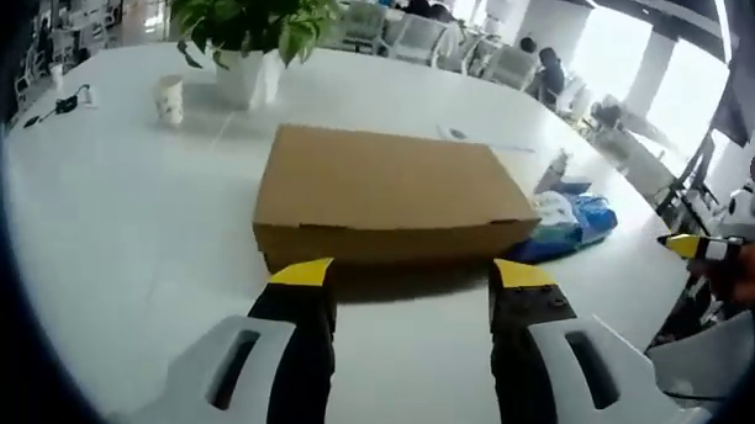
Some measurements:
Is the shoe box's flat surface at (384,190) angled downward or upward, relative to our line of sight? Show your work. Normal (right, down, forward): (0.18, -0.65, -0.74)
Result: Up
